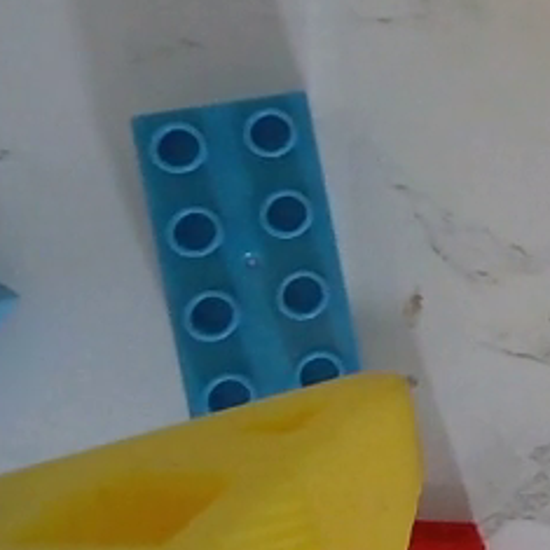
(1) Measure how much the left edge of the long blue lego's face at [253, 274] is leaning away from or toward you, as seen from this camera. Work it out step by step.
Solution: Normal (right, down, forward): [-0.03, 0.05, -1.00]
Result: Away by 3 degrees
